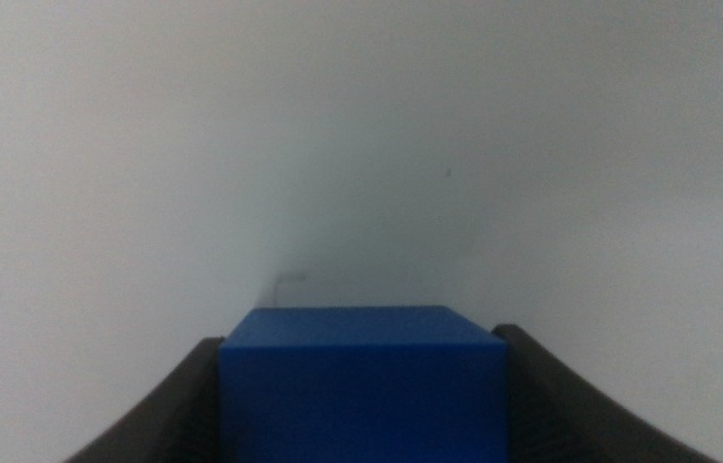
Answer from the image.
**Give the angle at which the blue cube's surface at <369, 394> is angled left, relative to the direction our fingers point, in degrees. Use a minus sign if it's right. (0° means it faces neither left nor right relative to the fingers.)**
-5

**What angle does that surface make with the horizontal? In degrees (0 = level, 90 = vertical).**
4 deg

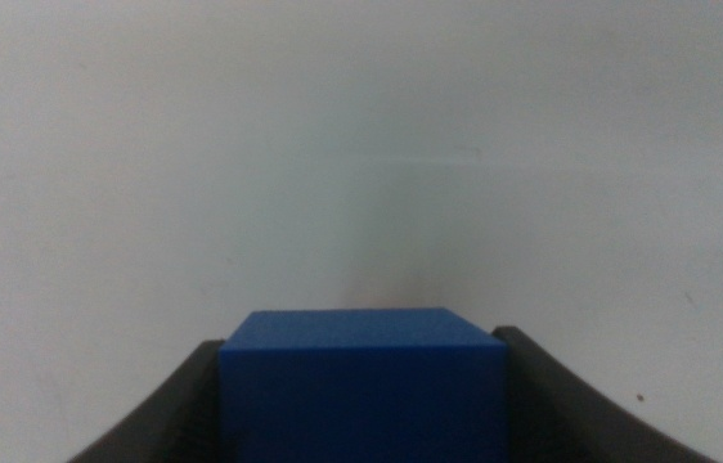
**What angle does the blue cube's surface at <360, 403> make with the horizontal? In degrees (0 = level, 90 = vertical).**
7 deg

